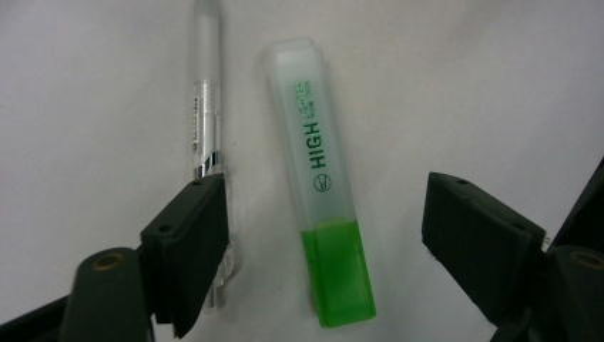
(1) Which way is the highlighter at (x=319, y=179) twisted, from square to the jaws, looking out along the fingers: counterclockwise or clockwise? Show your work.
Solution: Ends: upper (x=291, y=40); lower (x=347, y=324)
Axis, lower to upper (right, down, forward): x=-0.19, y=-0.98, z=0.09
Fingers: x=0.00, y=-0.30, z=0.95
Result: CCW
